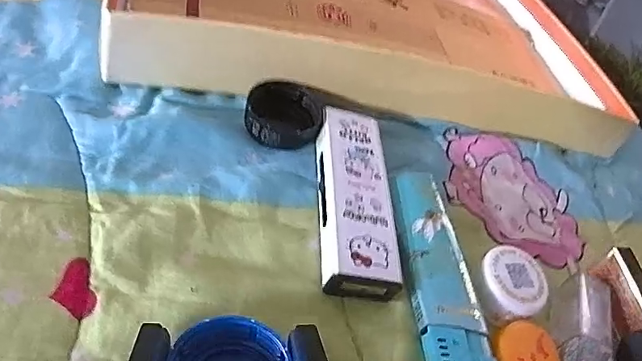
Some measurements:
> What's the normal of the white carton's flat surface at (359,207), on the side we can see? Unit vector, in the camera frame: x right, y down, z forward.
x=0.33, y=-0.63, z=-0.71
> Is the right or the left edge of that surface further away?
the right edge
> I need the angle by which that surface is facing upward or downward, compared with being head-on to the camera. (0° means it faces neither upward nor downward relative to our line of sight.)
upward by 39 deg
